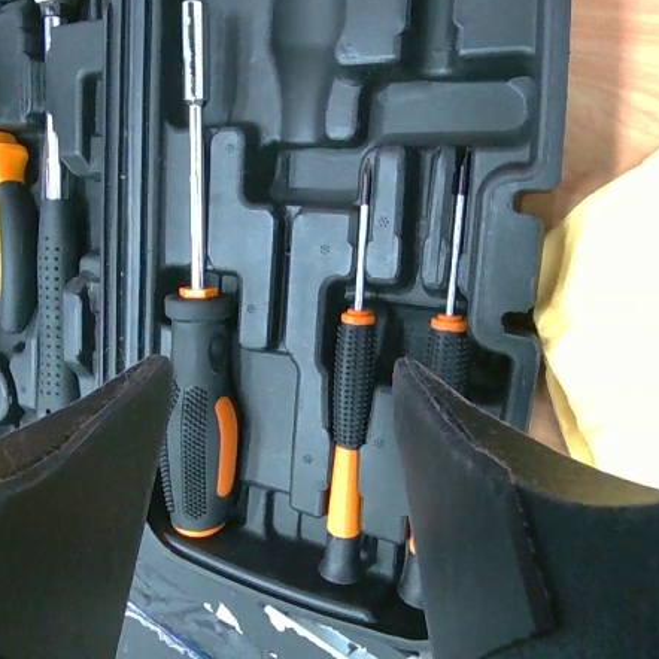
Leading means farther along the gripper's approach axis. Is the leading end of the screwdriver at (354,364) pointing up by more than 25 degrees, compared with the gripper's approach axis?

Yep.

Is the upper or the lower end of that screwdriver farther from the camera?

Lower.

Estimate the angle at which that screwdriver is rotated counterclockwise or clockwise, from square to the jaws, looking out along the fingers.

Clockwise by 4 degrees.

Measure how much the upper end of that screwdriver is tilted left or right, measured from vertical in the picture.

Right by 4 degrees.

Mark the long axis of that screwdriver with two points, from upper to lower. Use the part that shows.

(368,158) and (338,584)

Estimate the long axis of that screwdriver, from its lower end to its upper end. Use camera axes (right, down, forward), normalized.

x=0.06, y=-0.98, z=-0.17

